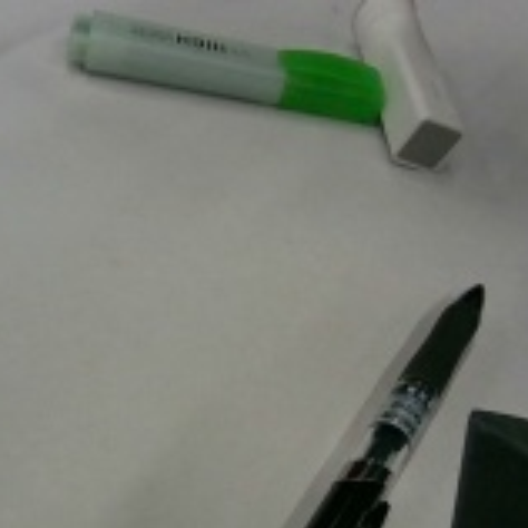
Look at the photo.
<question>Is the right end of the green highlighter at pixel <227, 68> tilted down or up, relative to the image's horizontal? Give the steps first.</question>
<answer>Ends: right <386, 93>; left <70, 44>
Result: Down</answer>
